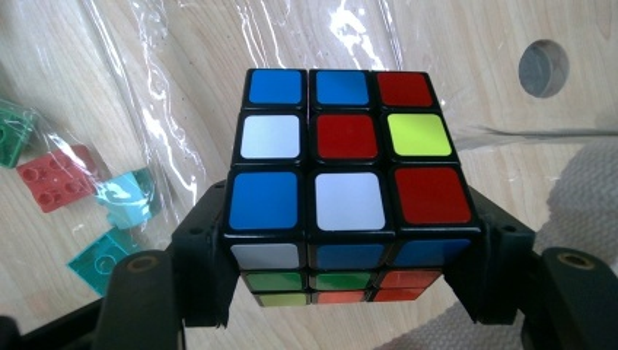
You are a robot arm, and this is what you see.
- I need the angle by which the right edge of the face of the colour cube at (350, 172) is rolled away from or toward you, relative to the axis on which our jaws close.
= 0 deg.
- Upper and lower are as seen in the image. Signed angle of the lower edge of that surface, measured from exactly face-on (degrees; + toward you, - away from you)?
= 33
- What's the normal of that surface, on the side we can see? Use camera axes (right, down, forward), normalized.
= (0.01, -0.53, -0.85)
